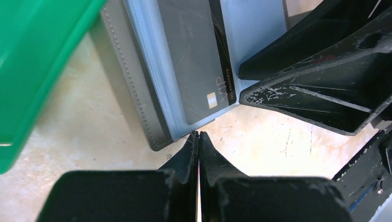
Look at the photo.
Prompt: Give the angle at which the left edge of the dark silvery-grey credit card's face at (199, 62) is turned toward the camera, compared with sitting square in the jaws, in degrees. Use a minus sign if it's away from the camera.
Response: 35

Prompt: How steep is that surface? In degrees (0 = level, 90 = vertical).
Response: 12 degrees

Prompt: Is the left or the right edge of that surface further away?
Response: right

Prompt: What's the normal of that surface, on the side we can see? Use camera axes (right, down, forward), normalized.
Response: x=0.56, y=0.10, z=-0.82

